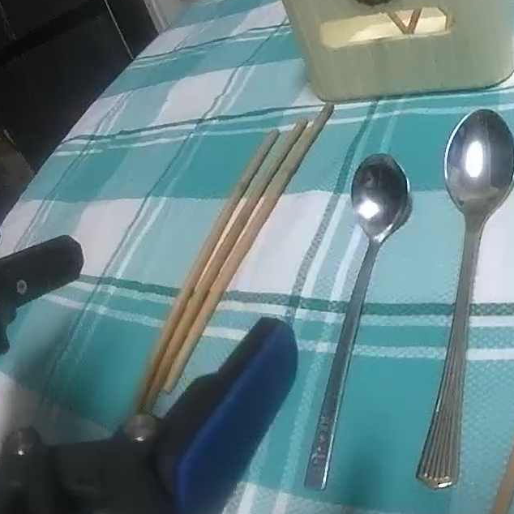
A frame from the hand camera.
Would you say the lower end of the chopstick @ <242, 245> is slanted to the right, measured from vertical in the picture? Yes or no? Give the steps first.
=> Ends: lower <166, 392>; upper <331, 103>
Result: No.
